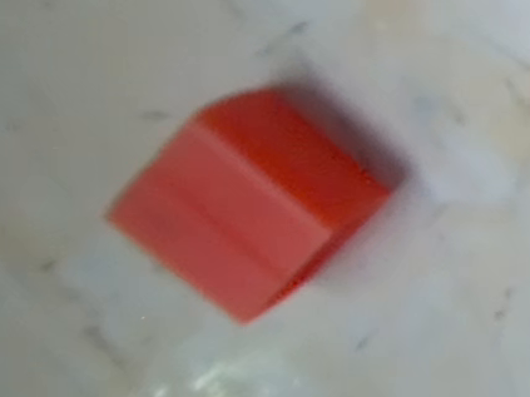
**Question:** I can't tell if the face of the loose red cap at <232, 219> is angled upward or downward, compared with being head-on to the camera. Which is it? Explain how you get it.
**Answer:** Normal (right, down, forward): (-0.63, 0.36, -0.69)
Result: down

